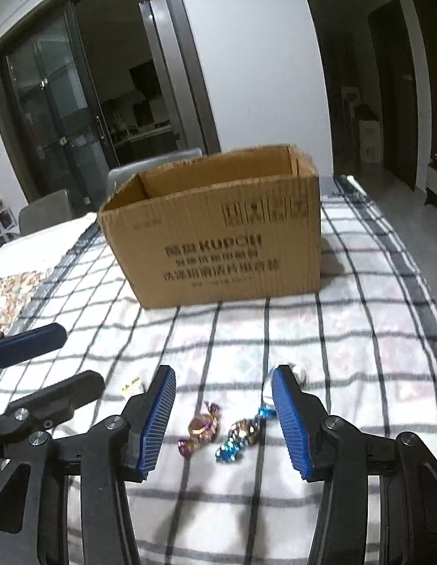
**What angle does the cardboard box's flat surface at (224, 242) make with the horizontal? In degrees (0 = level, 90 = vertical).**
88 degrees

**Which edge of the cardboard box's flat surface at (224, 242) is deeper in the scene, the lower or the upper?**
lower

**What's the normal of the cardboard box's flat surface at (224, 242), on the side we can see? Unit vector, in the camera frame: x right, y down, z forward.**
x=-0.08, y=0.67, z=-0.74

